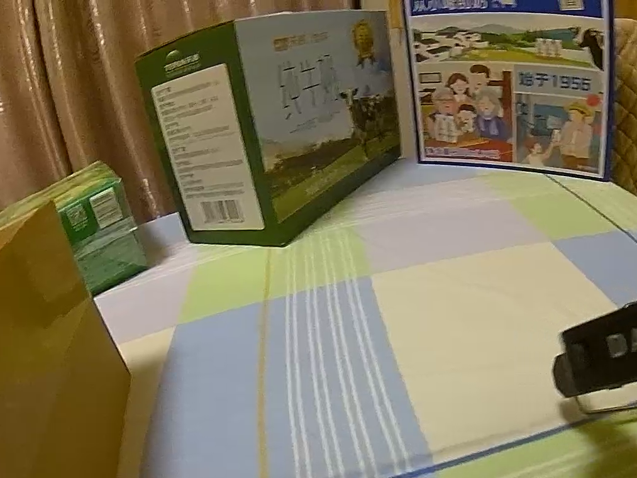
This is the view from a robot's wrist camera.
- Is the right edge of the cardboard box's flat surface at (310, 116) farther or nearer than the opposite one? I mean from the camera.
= farther
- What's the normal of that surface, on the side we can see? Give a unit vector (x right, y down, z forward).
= [0.84, 0.05, -0.54]
